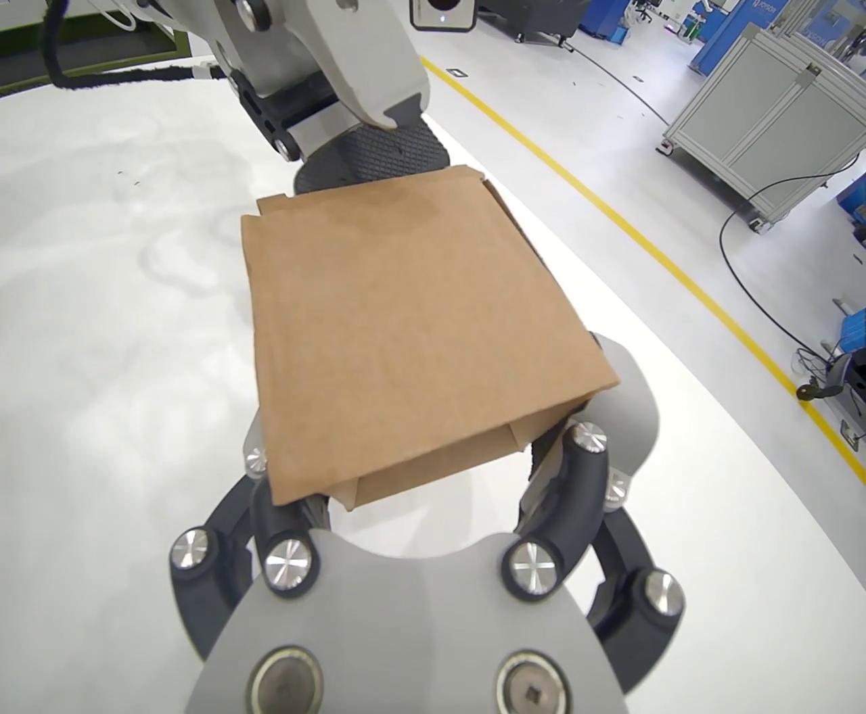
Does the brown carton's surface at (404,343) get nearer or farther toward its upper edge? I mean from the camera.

farther

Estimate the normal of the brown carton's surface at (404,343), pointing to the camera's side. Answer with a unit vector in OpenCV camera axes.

[0.07, -0.44, -0.90]

